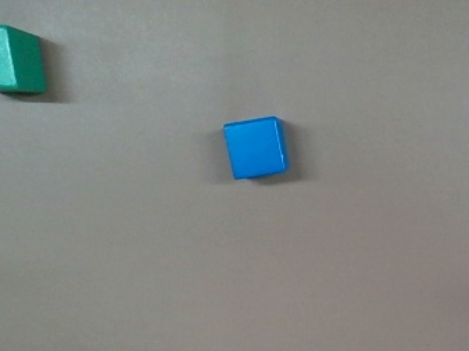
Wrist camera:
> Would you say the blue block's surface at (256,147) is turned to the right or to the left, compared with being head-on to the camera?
Left
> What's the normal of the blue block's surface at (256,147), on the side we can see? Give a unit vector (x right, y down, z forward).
(-0.20, 0.04, -0.98)
